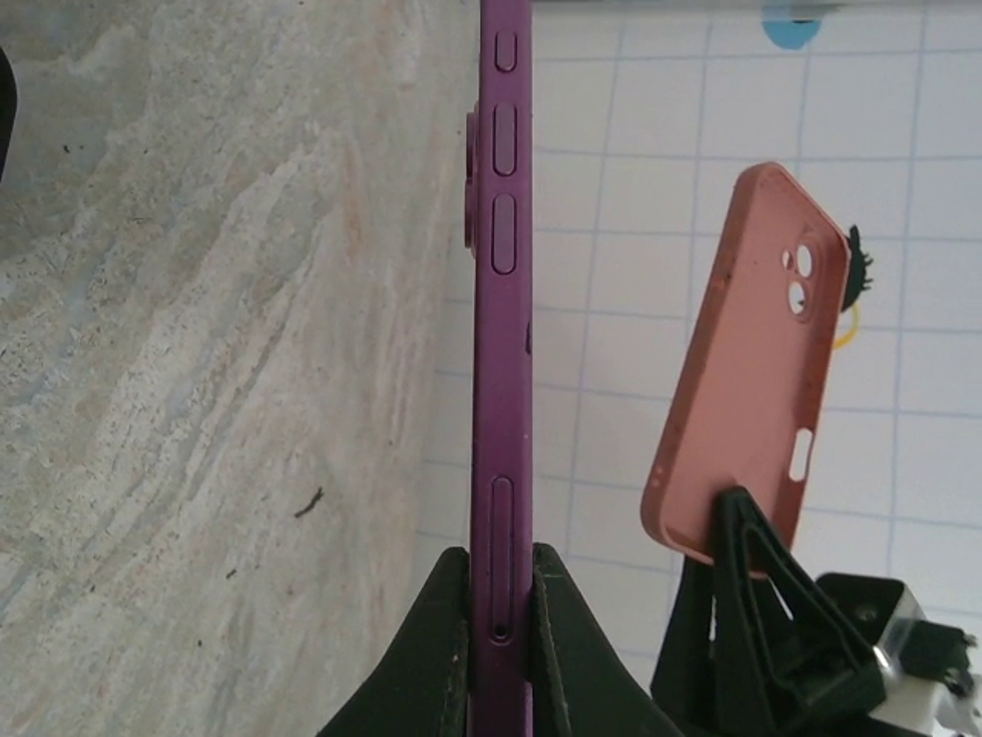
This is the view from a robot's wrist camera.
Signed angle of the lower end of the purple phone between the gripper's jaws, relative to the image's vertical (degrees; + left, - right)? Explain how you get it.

Ends: lower (501, 736); upper (504, 0)
Result: 0

